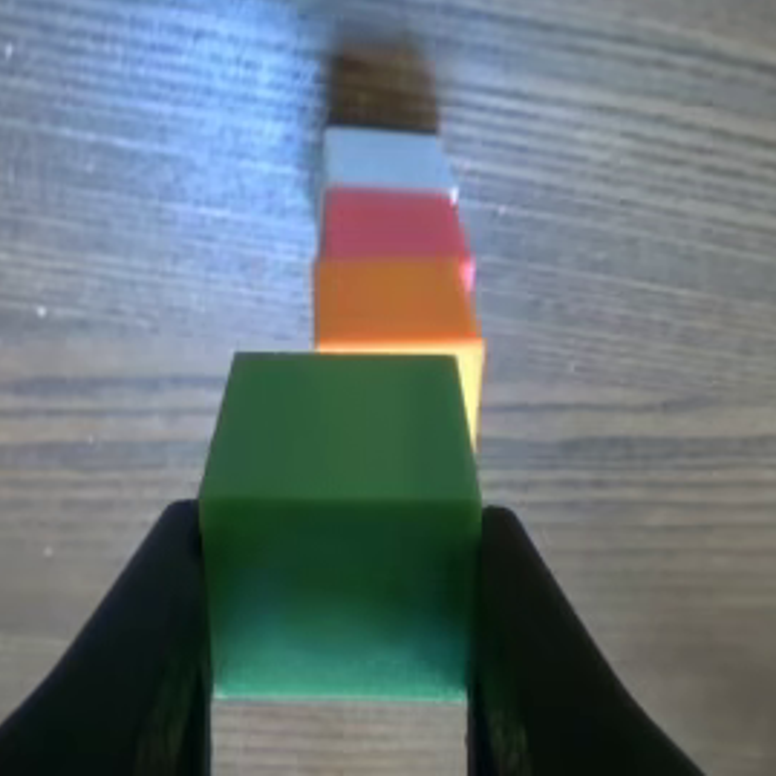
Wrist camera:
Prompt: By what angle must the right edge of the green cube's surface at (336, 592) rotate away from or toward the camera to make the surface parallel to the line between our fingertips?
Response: Turn it away from the camera by 1 degree

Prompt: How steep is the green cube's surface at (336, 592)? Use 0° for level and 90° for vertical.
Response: 13 degrees

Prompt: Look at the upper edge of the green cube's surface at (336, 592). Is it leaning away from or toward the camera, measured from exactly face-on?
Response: Toward

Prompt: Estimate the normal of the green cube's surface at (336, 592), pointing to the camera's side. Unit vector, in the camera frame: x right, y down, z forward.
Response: [0.01, 0.45, -0.90]

